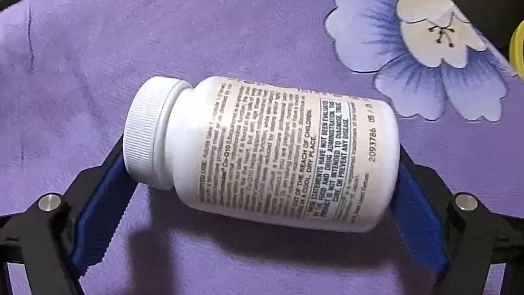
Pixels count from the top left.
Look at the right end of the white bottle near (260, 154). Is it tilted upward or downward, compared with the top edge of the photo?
Downward.
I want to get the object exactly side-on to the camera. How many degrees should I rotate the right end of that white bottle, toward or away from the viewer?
Turn it 3 deg away from the viewer.
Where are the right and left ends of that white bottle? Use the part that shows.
(396, 178) and (126, 118)
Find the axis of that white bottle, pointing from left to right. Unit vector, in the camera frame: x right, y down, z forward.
[0.97, 0.22, -0.04]
